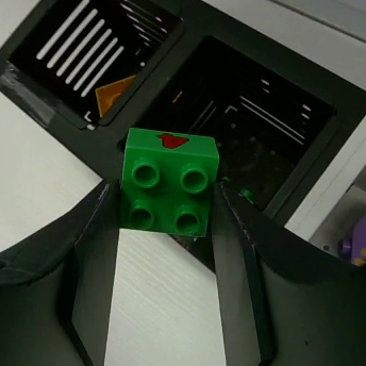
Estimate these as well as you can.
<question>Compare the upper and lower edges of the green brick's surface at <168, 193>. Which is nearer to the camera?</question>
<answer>The upper edge</answer>
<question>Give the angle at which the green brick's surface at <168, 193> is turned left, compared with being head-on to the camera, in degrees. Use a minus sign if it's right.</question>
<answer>-3</answer>
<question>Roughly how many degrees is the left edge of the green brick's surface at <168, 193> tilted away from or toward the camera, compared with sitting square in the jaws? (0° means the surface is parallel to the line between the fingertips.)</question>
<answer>3 degrees toward the camera</answer>
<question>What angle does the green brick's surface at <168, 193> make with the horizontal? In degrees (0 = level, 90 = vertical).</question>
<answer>34 degrees</answer>
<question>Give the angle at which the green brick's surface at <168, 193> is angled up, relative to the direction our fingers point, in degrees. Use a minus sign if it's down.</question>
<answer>37</answer>
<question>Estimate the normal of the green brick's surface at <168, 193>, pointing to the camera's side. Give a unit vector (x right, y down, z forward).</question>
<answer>x=0.07, y=0.33, z=-0.94</answer>
